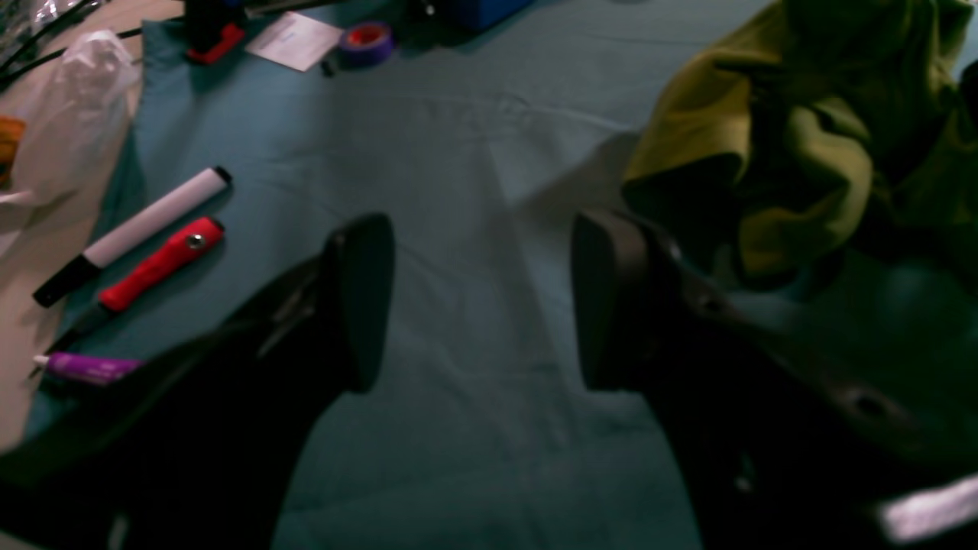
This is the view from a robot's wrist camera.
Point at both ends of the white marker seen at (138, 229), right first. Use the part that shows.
(225, 169) and (36, 301)

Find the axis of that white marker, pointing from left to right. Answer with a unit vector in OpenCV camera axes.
[0.68, -0.67, 0.30]

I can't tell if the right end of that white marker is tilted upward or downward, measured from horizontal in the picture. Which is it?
up

